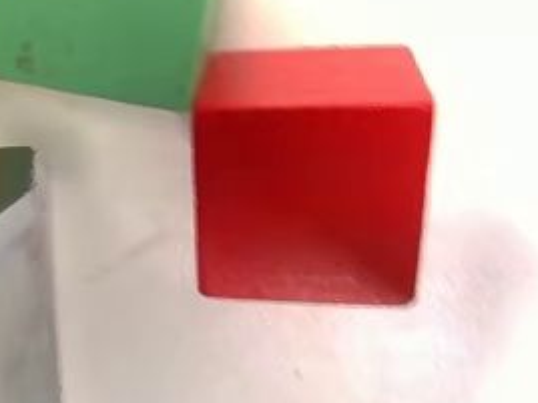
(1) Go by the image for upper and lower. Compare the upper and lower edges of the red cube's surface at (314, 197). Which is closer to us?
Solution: Upper.
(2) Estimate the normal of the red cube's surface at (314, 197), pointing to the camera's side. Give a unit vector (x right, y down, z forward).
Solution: (-0.01, 0.40, -0.92)
